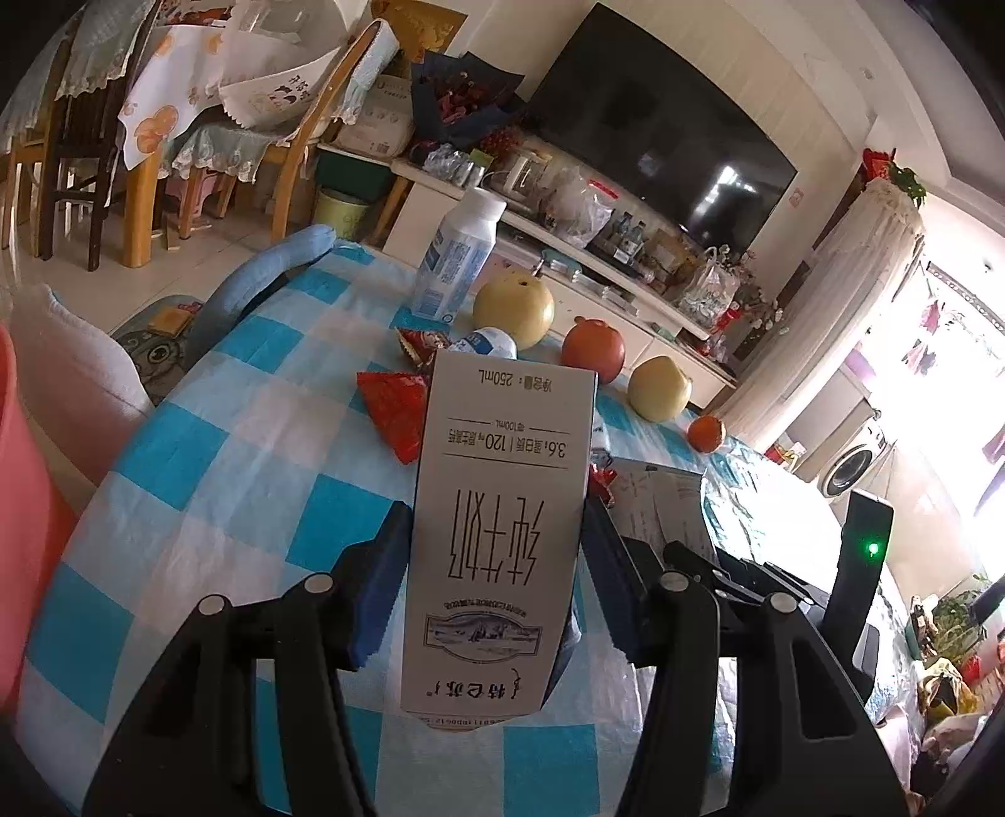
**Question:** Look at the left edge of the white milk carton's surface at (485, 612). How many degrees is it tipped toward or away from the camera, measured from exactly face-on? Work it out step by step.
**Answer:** Normal (right, down, forward): (0.10, -0.08, -0.99)
Result: Toward by 3 degrees.

